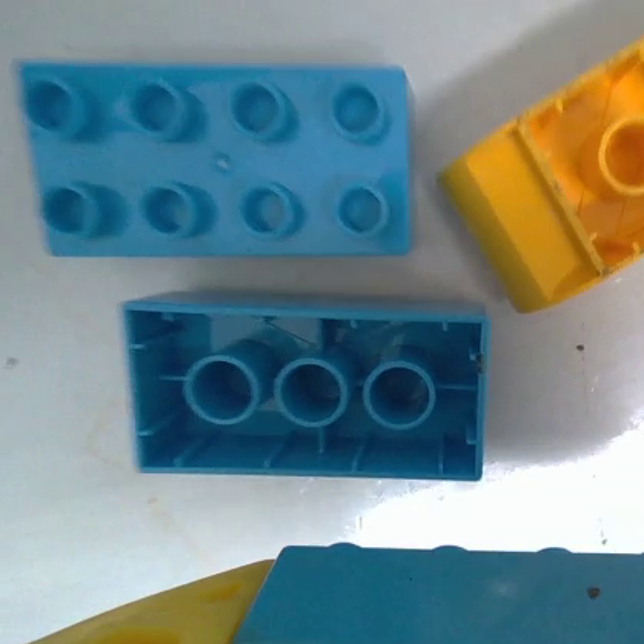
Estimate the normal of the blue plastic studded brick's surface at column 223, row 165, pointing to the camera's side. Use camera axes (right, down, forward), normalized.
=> (-0.20, 0.17, -0.96)
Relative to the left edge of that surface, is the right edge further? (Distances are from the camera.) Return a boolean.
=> false
